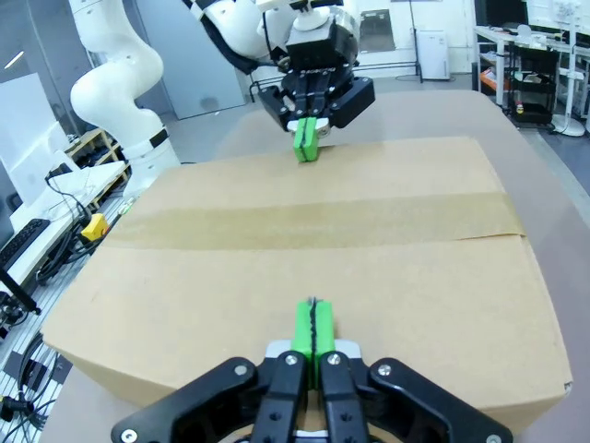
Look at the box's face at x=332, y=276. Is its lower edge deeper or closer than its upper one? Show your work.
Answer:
Normal (right, down, forward): x=-0.22, y=-0.77, z=-0.60
Result: Closer.
